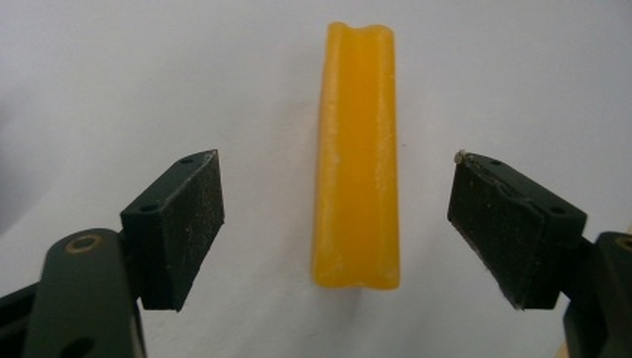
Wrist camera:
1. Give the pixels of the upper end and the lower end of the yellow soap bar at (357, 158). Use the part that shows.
(362, 22) and (352, 288)
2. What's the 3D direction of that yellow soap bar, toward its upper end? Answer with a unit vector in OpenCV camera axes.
(0.07, -0.96, 0.27)
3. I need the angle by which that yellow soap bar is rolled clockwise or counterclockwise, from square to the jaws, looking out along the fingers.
Clockwise by 5 deg.
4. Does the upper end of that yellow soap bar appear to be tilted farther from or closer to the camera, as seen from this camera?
Farther from the camera.
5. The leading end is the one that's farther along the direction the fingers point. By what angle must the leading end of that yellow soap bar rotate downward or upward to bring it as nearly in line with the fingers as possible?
Turn it downward by 57 deg.
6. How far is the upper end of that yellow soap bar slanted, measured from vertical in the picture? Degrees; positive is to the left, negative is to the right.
-2
